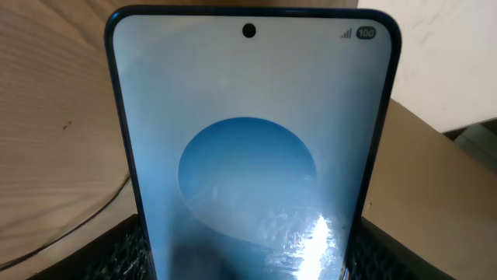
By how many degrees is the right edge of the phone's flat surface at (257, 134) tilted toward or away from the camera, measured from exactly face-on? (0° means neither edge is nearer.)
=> 1° toward.
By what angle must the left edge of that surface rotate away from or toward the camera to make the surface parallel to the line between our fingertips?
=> Turn it 2° toward the camera.
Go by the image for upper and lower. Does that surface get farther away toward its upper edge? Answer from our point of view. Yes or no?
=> No.
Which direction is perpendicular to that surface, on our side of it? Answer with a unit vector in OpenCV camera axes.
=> (-0.05, 0.35, -0.94)
